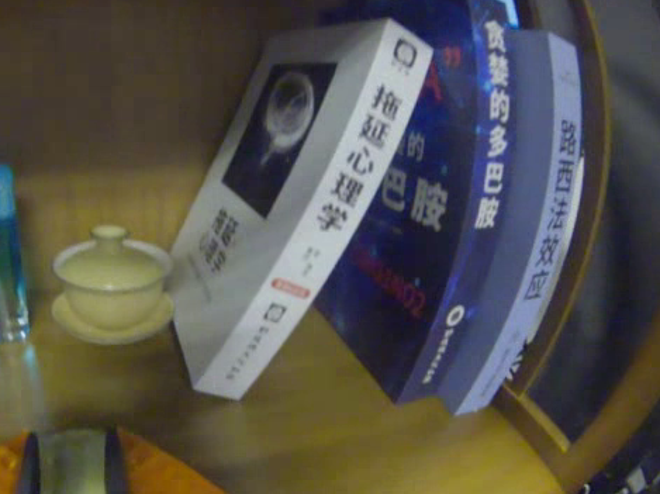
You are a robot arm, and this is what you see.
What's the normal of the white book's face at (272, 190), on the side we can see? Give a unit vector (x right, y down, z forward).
x=-0.75, y=-0.32, z=-0.58
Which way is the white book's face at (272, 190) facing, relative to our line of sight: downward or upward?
Up.
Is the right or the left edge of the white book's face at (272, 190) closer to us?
Right.
